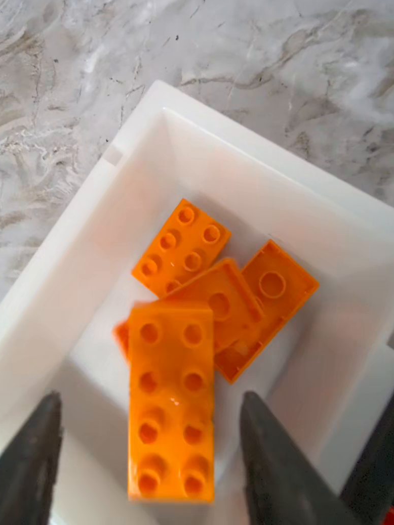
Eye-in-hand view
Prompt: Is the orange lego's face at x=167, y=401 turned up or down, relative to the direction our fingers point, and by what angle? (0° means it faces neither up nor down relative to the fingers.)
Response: up by 36 degrees

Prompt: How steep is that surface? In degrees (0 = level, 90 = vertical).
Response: 8 degrees

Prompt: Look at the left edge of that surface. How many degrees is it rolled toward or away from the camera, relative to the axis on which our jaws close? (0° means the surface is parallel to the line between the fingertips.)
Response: away from the camera by 4 degrees

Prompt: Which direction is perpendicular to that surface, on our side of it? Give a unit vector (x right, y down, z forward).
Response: (0.06, -0.04, -1.00)

